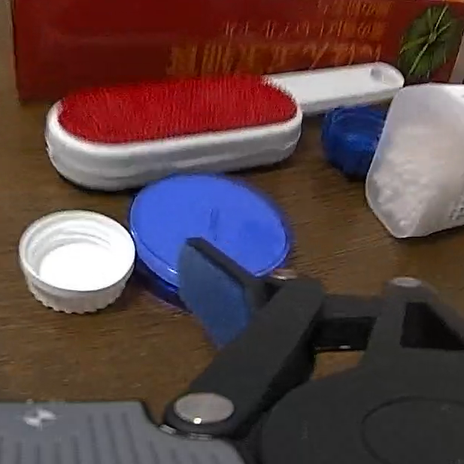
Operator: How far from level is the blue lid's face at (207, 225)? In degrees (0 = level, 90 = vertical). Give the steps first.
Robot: Normal (right, down, forward): (0.23, -0.70, -0.67)
Up: (0.19, -0.75, -0.63)
Result: 4°
